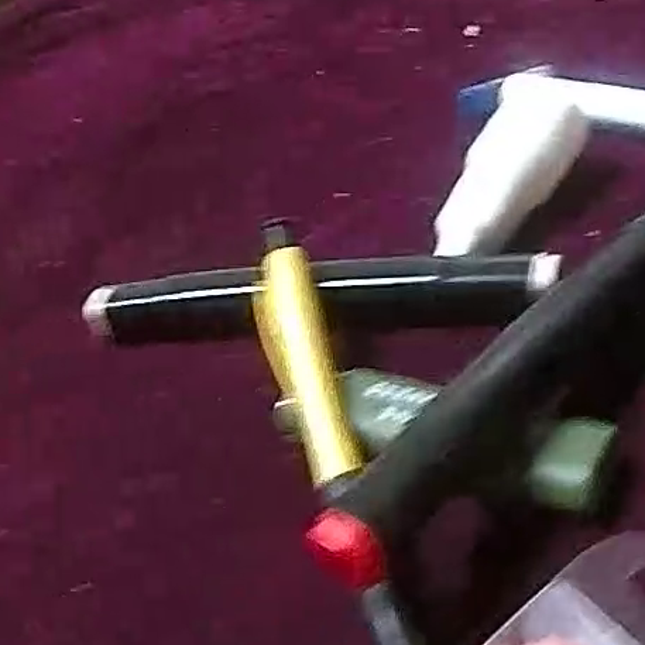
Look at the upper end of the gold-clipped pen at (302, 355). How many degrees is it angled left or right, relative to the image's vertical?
16° left

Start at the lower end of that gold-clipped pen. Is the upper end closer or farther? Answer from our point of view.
Farther

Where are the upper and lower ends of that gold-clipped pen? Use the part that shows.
(269, 227) and (342, 481)

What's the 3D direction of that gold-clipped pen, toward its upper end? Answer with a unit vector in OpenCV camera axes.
x=-0.25, y=-0.72, z=0.65

